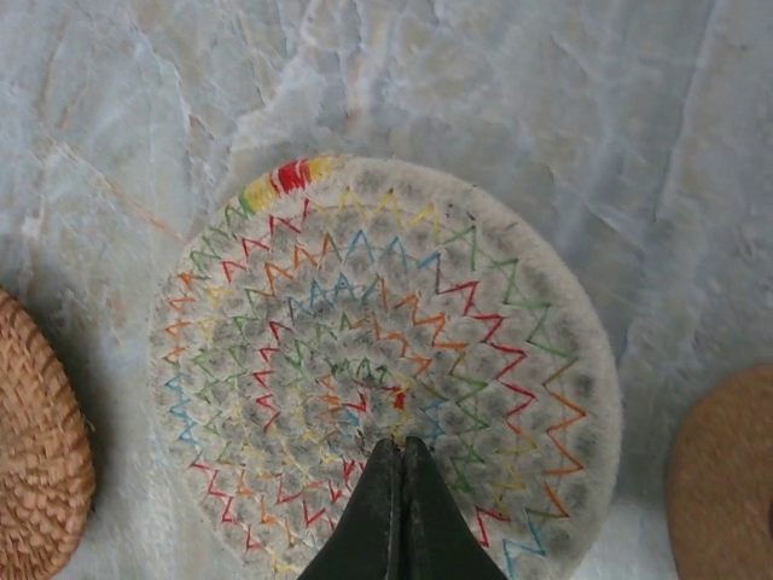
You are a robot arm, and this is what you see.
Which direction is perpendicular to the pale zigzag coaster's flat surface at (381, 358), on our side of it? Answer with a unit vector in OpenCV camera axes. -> [-0.40, 0.16, -0.90]
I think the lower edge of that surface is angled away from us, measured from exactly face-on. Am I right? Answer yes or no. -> yes
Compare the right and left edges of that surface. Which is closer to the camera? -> right
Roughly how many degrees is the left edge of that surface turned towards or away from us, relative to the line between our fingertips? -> 22° away
